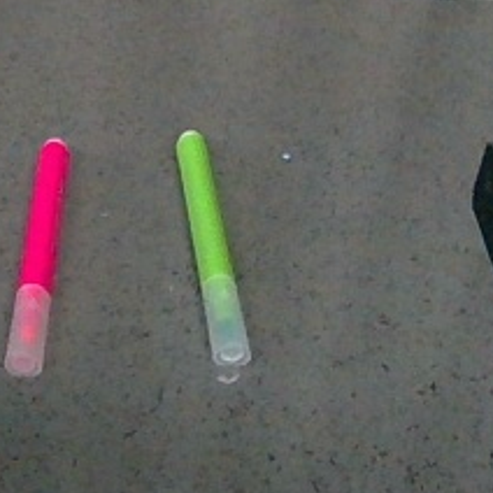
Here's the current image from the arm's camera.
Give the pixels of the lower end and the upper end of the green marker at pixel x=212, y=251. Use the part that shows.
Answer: x=237, y=381 and x=188, y=131
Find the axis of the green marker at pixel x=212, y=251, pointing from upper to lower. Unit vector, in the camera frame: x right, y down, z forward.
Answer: x=0.15, y=0.72, z=-0.68
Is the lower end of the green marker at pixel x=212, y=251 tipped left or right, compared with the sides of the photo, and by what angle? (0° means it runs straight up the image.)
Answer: Right by 11°.
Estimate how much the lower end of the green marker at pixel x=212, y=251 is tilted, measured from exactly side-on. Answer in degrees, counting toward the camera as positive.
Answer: 43
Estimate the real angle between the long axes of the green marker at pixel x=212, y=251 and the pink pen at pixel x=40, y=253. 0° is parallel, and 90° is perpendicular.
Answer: 6°.
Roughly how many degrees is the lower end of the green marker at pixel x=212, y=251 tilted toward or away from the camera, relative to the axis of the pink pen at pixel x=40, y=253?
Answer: Away by 1°.
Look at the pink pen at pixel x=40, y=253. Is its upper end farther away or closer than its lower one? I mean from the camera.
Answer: Farther away.
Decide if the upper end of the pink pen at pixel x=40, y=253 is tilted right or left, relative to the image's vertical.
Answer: Right.
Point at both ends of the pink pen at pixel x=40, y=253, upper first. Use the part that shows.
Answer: x=57, y=138 and x=21, y=376
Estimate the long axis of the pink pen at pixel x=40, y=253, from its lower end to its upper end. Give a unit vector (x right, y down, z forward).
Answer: x=-0.05, y=-0.72, z=0.69
